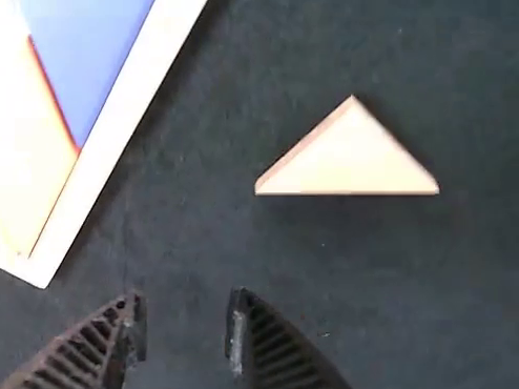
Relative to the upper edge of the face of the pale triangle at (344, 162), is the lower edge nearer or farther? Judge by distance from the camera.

farther

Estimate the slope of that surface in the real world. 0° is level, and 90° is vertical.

2°

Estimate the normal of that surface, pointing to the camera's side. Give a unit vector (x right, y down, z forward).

(0.00, 0.54, -0.84)

